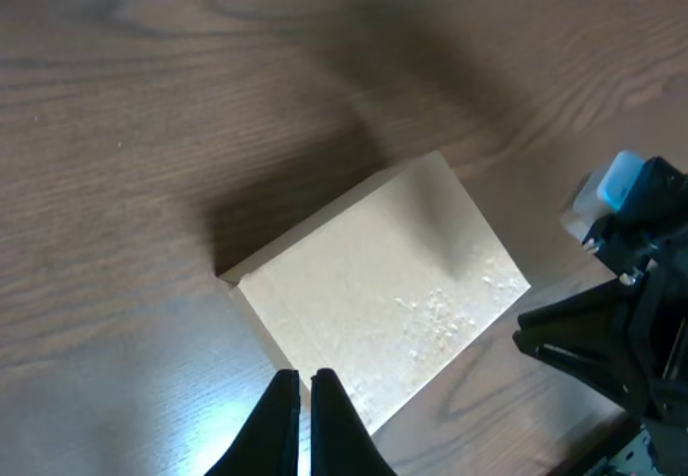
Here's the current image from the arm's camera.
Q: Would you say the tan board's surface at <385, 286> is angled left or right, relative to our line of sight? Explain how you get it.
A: Normal (right, down, forward): (0.45, -0.08, -0.89)
Result: Right.
